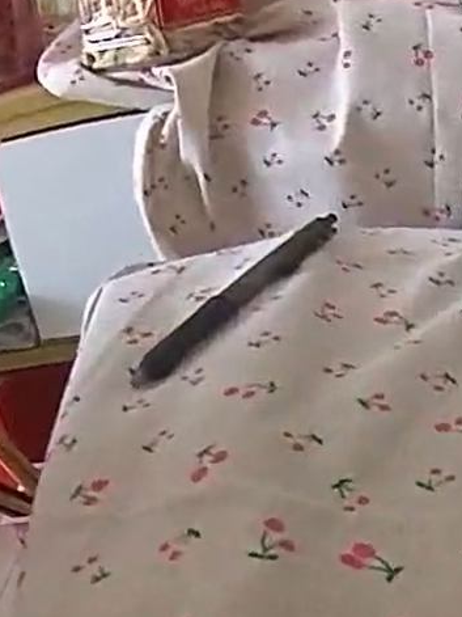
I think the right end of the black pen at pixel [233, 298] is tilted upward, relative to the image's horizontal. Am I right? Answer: yes
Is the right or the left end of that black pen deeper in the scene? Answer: the right end
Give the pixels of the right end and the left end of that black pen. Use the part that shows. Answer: [337, 218] and [134, 384]
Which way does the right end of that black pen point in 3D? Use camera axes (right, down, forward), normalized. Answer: (0.60, -0.52, 0.60)
